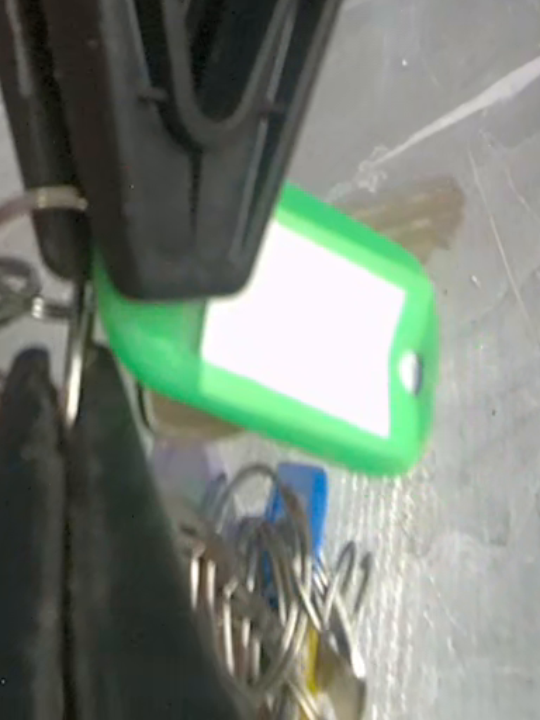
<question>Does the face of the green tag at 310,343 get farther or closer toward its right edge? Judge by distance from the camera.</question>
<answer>farther</answer>
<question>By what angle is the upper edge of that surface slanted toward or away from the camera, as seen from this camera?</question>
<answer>toward the camera by 8 deg</answer>
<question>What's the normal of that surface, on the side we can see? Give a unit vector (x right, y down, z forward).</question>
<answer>[0.68, 0.11, -0.73]</answer>
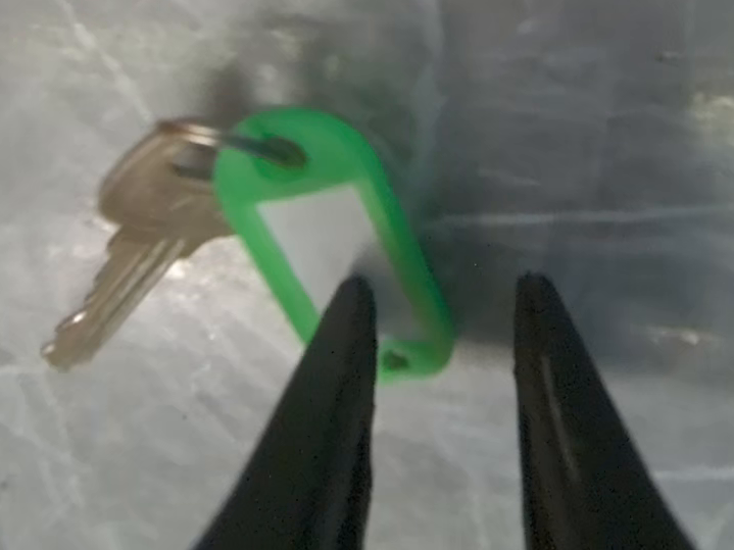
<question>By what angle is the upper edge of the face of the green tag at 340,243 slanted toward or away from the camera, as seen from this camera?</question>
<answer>toward the camera by 33 deg</answer>
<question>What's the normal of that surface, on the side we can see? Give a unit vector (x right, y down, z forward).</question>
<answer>[-0.18, 0.56, -0.81]</answer>
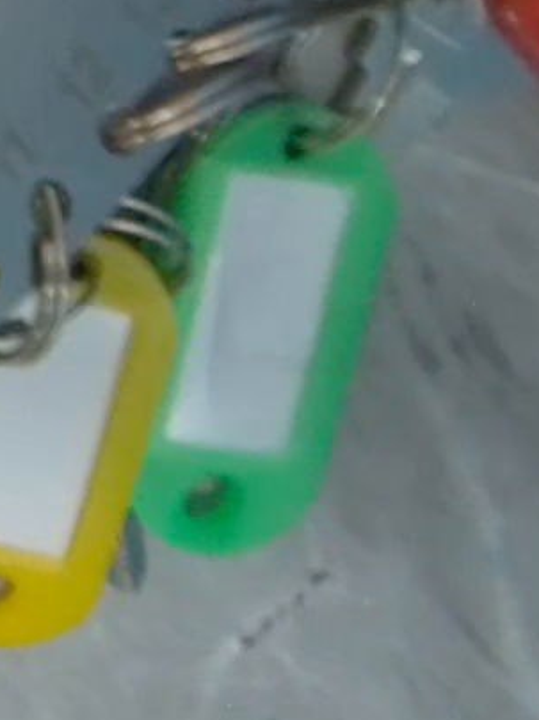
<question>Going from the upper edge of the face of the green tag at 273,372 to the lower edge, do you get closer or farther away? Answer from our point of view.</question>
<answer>farther away</answer>
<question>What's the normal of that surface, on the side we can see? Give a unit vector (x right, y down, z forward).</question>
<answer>[0.56, 0.46, -0.69]</answer>
